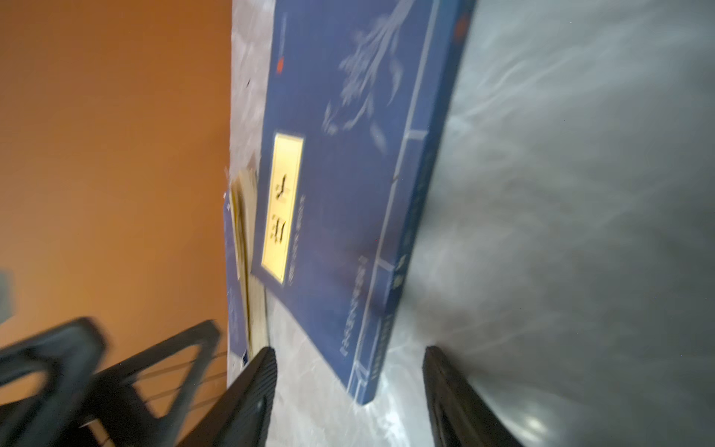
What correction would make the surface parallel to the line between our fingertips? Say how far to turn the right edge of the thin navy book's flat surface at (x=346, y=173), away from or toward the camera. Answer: turn it 49 deg away from the camera
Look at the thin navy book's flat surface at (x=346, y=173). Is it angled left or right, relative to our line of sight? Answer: left
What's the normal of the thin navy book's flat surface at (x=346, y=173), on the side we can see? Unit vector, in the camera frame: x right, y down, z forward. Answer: [-0.72, 0.03, -0.69]
